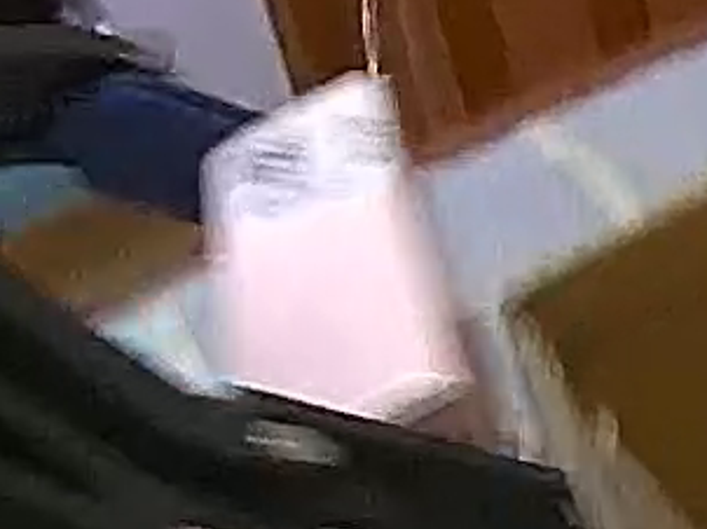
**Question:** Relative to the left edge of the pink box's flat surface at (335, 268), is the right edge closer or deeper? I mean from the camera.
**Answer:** Closer

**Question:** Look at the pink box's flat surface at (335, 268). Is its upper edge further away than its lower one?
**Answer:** Yes

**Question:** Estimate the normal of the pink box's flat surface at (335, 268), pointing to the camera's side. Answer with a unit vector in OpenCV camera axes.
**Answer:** [-0.37, -0.77, -0.52]

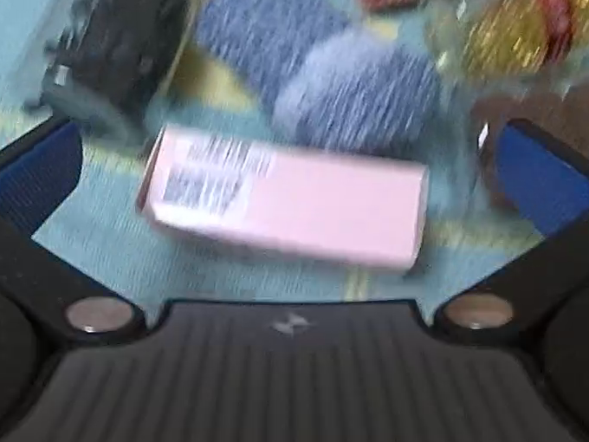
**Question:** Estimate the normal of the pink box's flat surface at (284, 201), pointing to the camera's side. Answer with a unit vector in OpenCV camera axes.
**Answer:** [-0.03, -0.15, -0.99]

